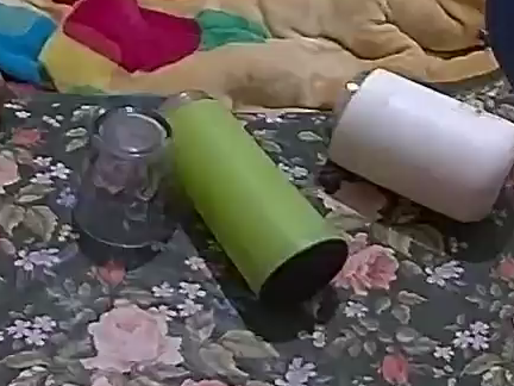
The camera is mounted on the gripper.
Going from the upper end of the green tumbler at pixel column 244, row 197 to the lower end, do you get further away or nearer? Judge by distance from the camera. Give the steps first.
Ends: lower column 317, row 294; upper column 174, row 97
Axis, upper to lower (right, down, forward): [0.49, 0.69, -0.53]
Result: Nearer
